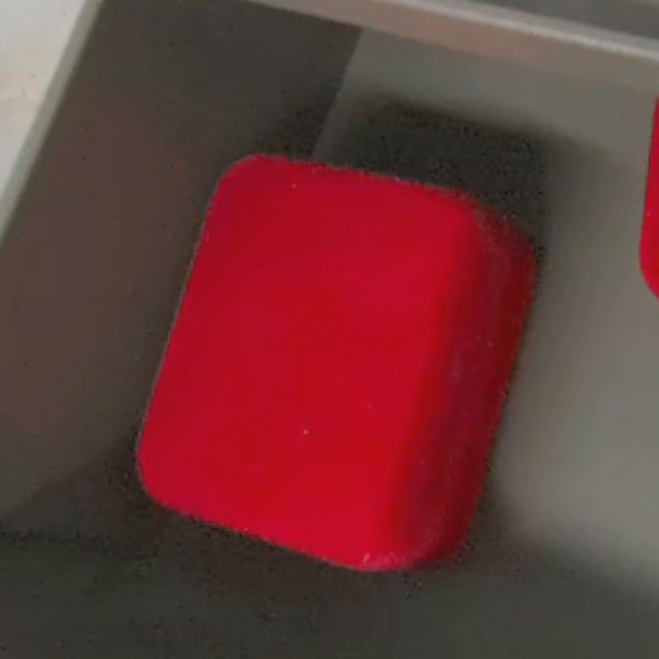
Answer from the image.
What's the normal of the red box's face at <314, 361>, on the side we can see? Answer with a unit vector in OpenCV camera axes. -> (-0.52, -0.15, -0.84)
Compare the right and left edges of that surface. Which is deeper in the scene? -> Left
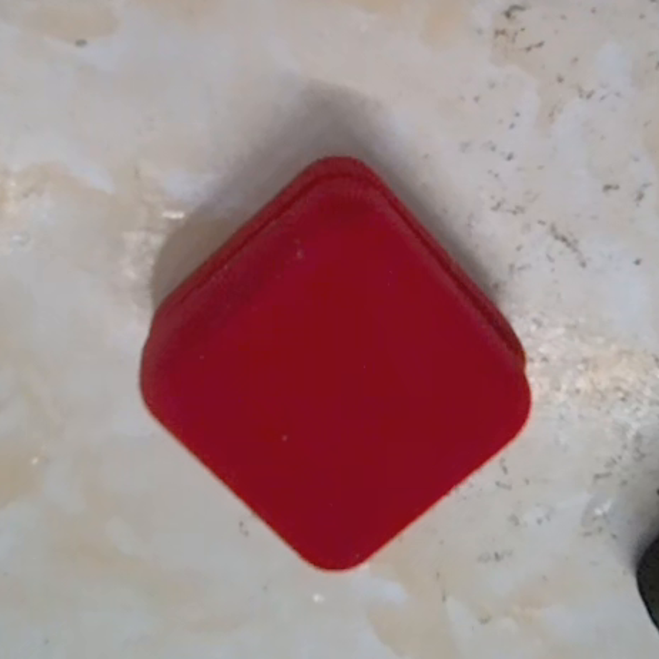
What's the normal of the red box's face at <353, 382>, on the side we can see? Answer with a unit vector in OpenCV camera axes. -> (0.13, 0.49, -0.86)
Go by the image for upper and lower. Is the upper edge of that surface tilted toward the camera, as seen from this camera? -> Yes
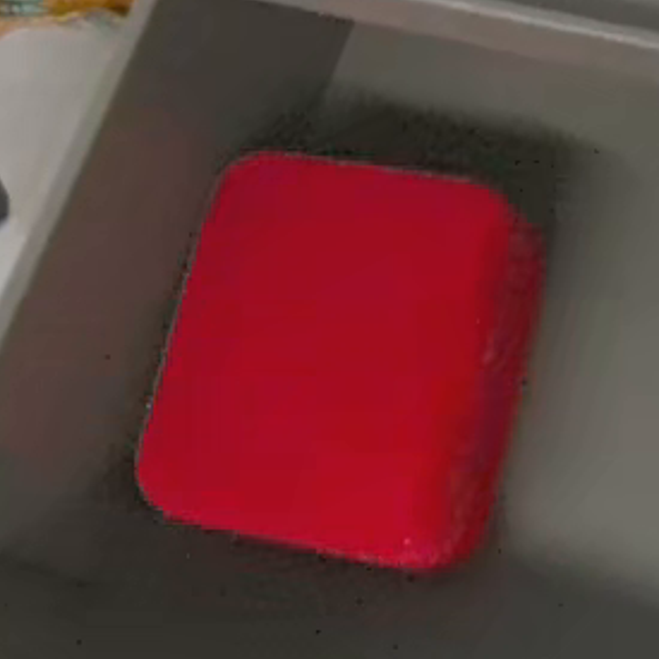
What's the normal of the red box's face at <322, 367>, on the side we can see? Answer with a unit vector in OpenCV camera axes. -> (-0.34, -0.25, -0.91)
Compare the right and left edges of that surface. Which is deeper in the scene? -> Left
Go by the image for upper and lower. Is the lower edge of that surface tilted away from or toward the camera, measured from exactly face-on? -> Toward
